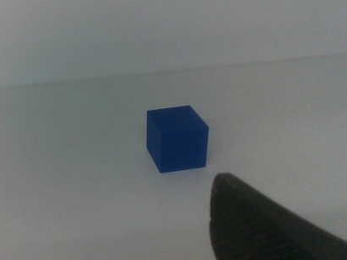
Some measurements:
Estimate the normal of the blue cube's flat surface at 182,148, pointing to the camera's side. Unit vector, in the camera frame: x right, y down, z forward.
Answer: (0.31, 0.55, -0.77)
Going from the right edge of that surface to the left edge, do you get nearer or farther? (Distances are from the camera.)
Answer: Nearer
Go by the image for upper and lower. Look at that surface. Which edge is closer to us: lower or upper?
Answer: Upper
